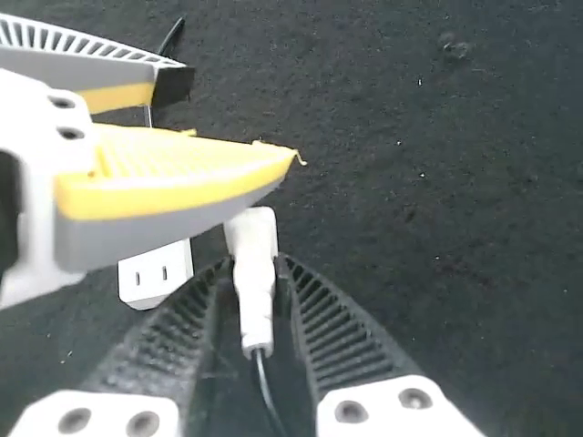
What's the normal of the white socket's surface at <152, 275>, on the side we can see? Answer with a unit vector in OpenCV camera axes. x=0.00, y=-0.42, z=-0.91
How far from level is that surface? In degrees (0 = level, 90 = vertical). 2°
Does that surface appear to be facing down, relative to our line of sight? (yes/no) No
